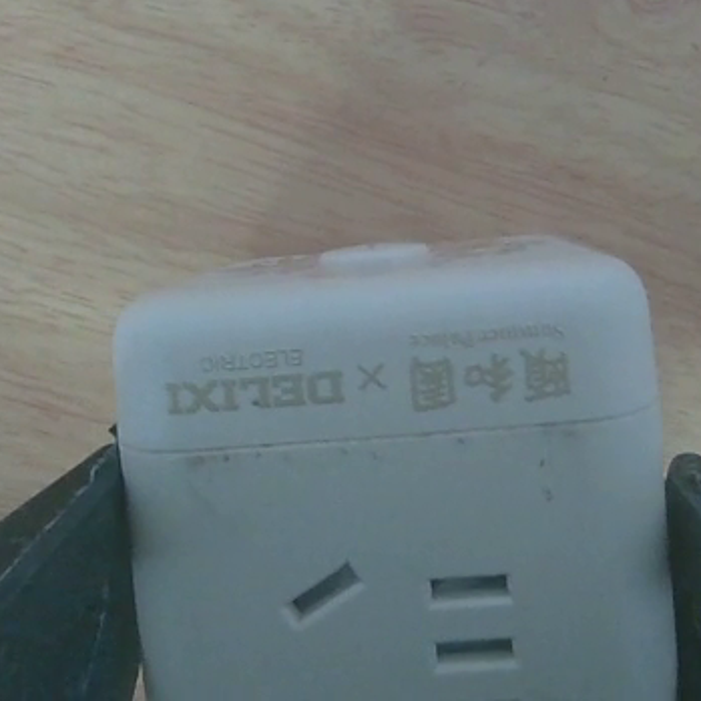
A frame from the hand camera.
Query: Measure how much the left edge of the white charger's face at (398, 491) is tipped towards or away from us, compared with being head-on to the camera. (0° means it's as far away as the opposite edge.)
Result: Away from us by 1 degree
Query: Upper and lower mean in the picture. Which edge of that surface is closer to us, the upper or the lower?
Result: The upper edge
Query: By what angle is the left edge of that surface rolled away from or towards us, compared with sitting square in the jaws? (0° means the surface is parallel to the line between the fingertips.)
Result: 0 degrees
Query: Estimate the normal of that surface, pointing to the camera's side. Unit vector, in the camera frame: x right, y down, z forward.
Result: [-0.07, 0.15, -0.99]
